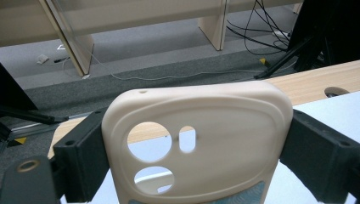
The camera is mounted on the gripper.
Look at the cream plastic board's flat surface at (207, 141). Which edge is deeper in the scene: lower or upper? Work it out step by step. Normal (right, down, forward): (0.08, 0.38, -0.92)
Result: The lower edge
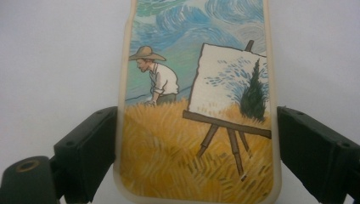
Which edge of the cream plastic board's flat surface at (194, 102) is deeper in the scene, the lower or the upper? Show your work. Normal (right, down, forward): (0.02, -0.19, -0.98)
Result: The upper edge
